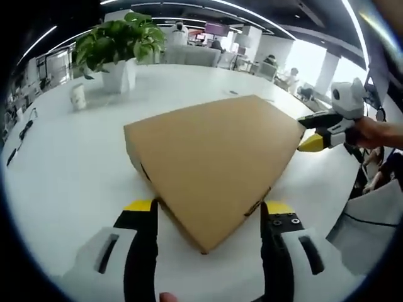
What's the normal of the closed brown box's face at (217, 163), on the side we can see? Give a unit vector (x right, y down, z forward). [0.16, -0.68, -0.72]
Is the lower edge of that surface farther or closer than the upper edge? closer
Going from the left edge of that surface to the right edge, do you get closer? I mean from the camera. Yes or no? no
